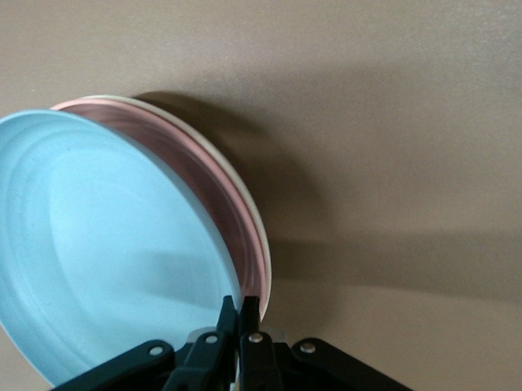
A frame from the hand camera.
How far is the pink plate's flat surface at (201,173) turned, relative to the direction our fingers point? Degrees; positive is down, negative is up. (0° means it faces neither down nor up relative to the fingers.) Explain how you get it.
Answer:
Normal (right, down, forward): [-0.33, 0.32, -0.89]
Fingers: [0.00, -0.11, 0.99]
Result: 13
